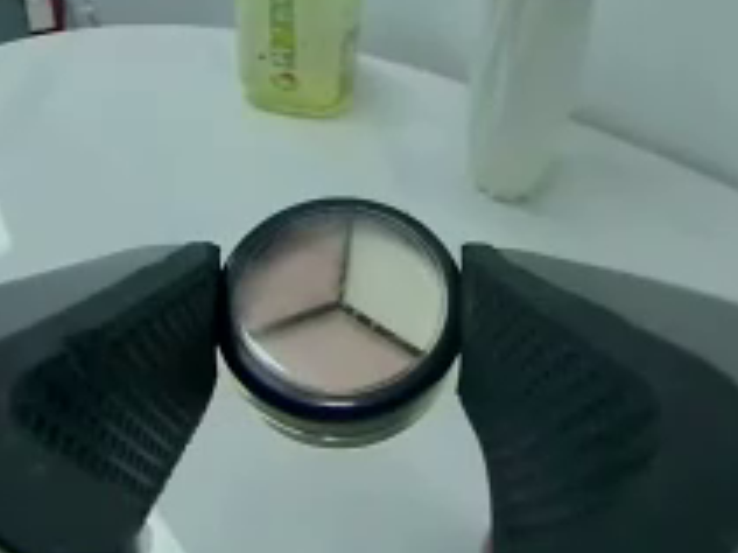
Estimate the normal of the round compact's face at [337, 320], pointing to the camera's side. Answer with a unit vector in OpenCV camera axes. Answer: [0.09, -0.30, -0.95]
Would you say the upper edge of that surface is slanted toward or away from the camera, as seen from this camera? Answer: away from the camera
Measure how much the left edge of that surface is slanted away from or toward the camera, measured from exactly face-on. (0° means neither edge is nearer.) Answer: toward the camera by 2 degrees
